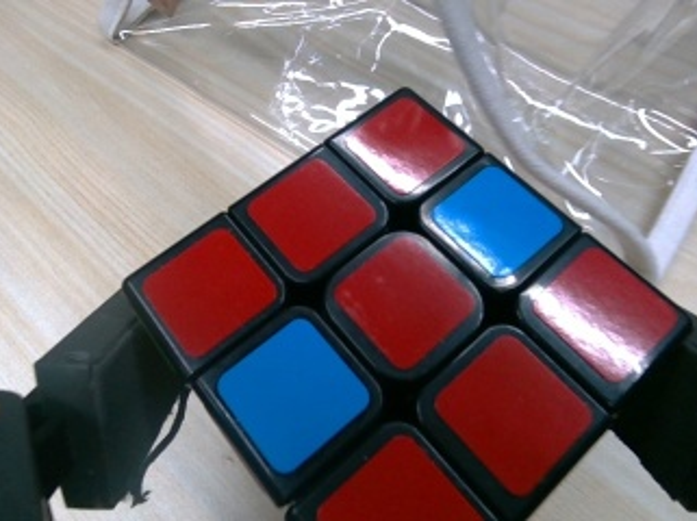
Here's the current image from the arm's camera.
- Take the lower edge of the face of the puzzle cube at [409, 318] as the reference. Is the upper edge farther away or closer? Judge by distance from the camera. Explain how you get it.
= Normal (right, down, forward): (-0.01, -0.40, -0.92)
Result: farther away
